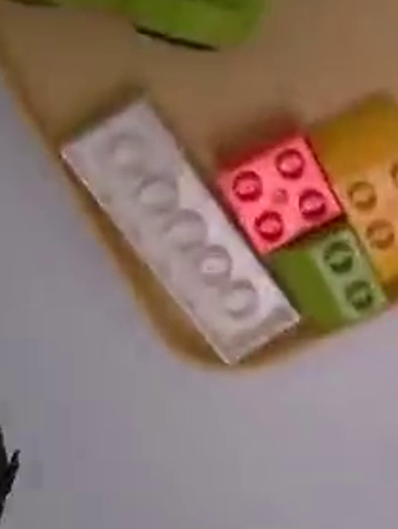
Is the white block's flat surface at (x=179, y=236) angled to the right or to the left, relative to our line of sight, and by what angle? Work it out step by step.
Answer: Normal (right, down, forward): (-0.07, 0.43, -0.90)
Result: left by 6 degrees
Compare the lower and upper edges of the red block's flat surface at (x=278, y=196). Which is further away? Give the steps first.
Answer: Normal (right, down, forward): (-0.16, 0.31, -0.94)
Result: lower
